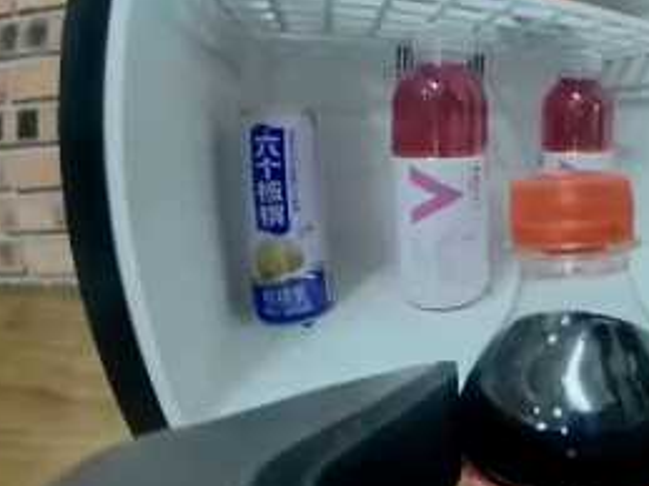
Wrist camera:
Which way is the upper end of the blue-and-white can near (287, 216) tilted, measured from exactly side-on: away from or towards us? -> Towards.
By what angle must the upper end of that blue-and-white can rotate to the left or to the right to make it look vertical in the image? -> Turn it 3° right.
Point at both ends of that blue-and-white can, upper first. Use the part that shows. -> (287, 111) and (296, 322)
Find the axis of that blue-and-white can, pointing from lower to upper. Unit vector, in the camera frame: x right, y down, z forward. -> [-0.05, -0.96, -0.28]
